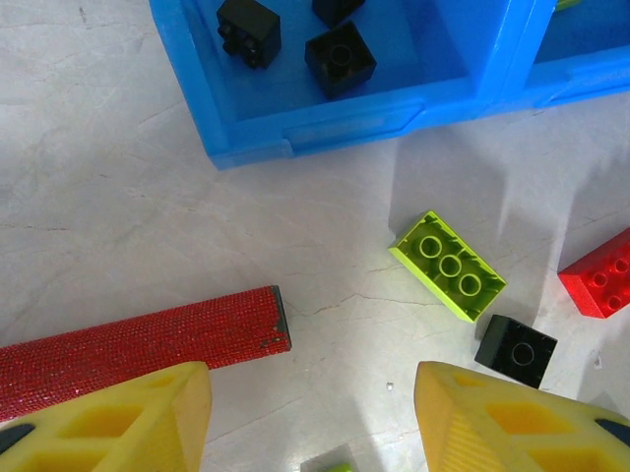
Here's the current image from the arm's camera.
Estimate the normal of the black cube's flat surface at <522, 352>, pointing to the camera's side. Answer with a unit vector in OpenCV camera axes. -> (0.05, -0.08, -1.00)
